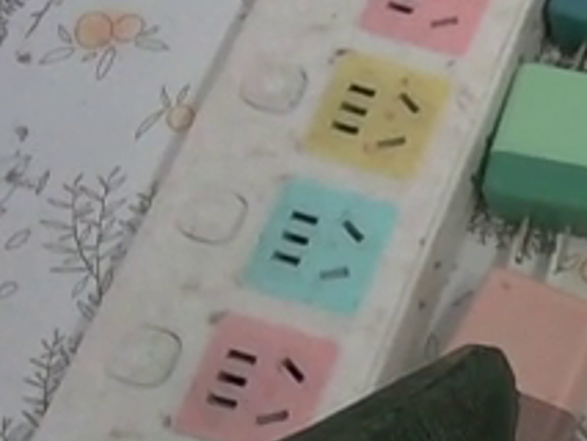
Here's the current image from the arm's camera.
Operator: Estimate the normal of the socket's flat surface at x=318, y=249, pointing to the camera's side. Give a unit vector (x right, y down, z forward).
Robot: (-0.30, -0.31, -0.90)
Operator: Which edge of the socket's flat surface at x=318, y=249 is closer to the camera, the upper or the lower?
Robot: The lower edge.
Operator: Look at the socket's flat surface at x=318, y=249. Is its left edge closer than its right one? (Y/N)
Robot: N
